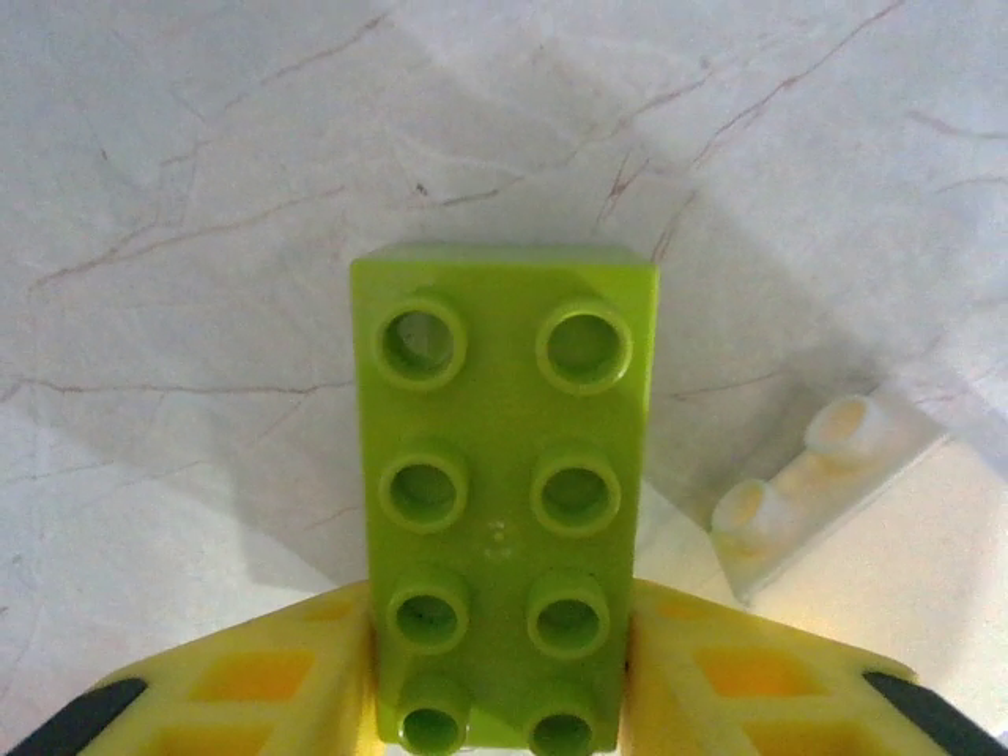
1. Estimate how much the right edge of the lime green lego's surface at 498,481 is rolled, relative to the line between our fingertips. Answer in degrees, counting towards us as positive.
3
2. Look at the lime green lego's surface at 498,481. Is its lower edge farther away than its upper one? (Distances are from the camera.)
Yes
